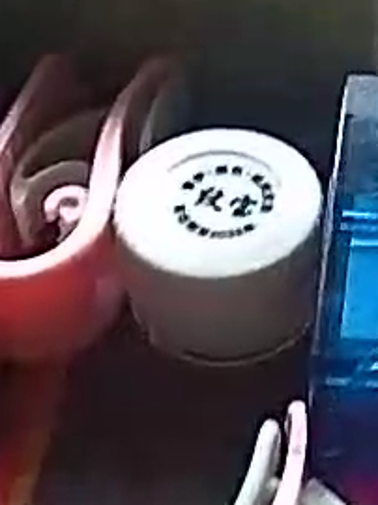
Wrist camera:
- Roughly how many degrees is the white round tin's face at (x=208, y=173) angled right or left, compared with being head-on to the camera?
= 7 degrees left
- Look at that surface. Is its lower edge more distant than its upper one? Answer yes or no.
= no
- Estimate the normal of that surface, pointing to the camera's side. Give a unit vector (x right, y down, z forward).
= (-0.10, -0.66, -0.74)
